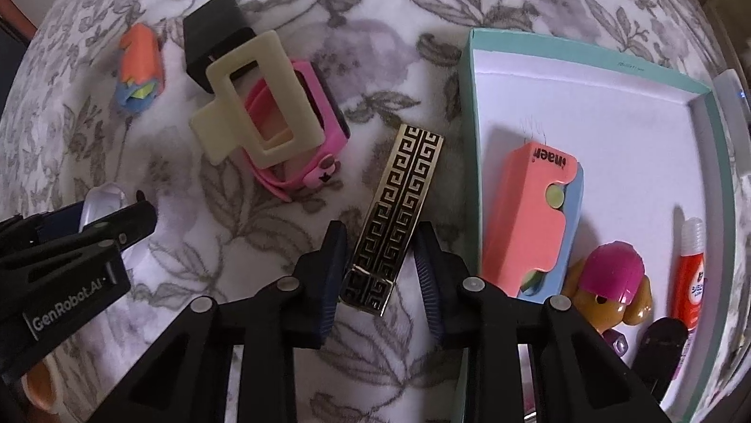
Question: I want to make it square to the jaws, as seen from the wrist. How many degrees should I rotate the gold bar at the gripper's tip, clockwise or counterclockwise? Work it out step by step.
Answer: Ends: upper 423,129; lower 357,308
Axis, lower to upper (right, down, forward): [0.35, -0.94, 0.05]
Fingers: [0.00, -0.44, 0.90]
Result: turn it counterclockwise by 23 degrees

